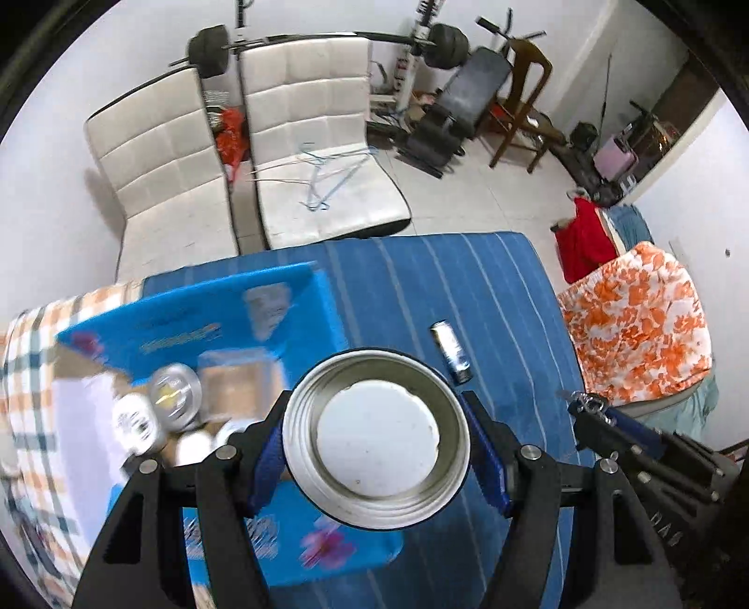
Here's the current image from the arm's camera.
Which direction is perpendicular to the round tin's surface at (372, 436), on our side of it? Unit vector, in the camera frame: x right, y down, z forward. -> (-0.01, -0.43, -0.90)
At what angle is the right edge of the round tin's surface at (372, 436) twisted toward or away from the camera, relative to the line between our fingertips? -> toward the camera by 1°
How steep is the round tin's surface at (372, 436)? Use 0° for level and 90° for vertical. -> 9°
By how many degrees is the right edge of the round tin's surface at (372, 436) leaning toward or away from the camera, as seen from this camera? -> toward the camera by 1°
